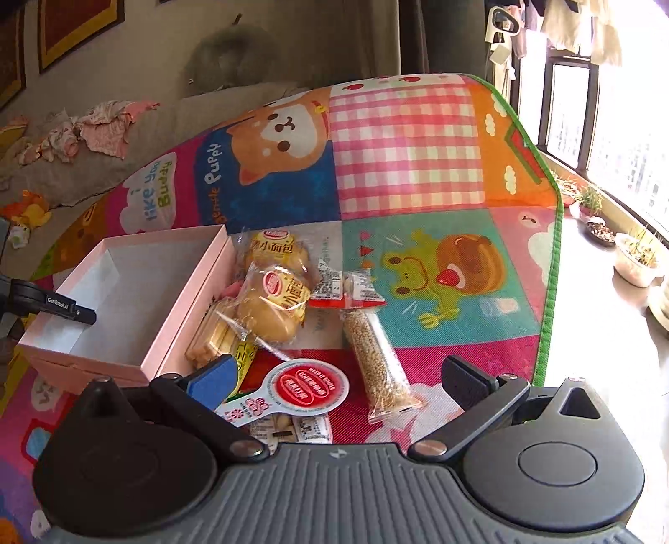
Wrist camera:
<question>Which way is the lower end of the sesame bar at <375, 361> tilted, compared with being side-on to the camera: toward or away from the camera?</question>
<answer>Toward</answer>
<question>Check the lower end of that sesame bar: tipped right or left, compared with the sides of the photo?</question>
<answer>Right</answer>
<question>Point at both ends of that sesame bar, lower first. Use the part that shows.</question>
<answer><395, 417> and <355, 305></answer>
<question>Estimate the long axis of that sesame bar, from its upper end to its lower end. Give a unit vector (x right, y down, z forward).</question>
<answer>(0.20, 0.62, -0.76)</answer>
